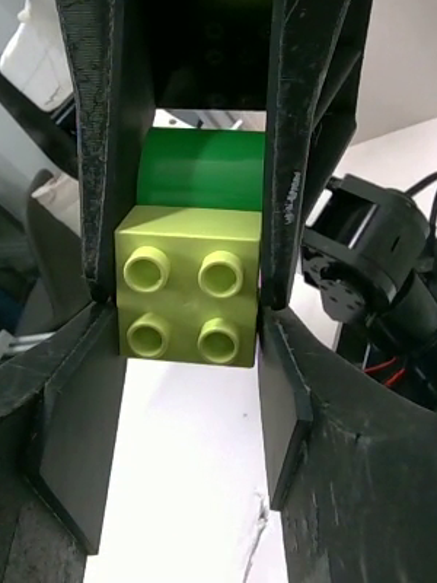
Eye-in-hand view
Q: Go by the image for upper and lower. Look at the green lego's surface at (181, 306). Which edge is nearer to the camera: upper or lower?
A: Upper.
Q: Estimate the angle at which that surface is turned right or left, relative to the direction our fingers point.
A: Left by 8 degrees.
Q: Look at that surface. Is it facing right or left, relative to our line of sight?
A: Left.
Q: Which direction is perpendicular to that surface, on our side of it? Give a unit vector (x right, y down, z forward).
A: x=-0.11, y=0.43, z=-0.90
